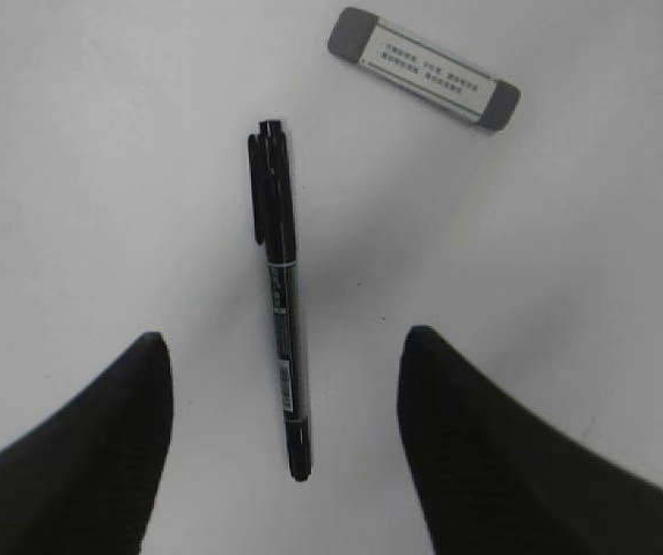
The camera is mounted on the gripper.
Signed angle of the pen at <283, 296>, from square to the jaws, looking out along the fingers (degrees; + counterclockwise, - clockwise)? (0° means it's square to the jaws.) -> 6
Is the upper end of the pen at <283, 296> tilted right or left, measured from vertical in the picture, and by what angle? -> 7 degrees left
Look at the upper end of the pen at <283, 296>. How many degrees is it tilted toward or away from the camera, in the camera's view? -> 22 degrees toward
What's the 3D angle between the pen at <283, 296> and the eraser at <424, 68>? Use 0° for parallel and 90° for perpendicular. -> 58 degrees
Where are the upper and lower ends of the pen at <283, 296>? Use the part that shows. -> <263, 121> and <304, 480>
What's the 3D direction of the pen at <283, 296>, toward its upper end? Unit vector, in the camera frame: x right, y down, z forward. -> [-0.08, -0.94, -0.32]
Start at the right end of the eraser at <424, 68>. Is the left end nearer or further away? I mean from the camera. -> Nearer
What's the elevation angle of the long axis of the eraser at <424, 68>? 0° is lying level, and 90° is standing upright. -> 1 degree
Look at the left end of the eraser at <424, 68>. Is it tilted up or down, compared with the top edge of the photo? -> Up
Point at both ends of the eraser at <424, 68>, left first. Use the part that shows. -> <337, 21> and <512, 115>
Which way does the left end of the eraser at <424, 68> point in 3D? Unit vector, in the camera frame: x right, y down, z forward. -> [-0.89, -0.42, -0.21]
